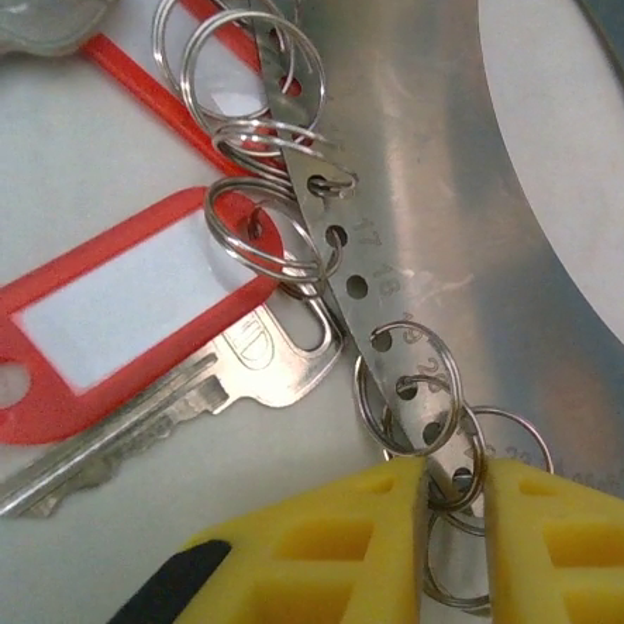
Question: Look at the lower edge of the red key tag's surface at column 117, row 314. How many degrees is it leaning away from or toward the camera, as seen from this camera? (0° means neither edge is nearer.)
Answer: 6° toward

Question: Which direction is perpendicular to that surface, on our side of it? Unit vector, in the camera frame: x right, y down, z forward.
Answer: [0.29, -0.12, -0.95]

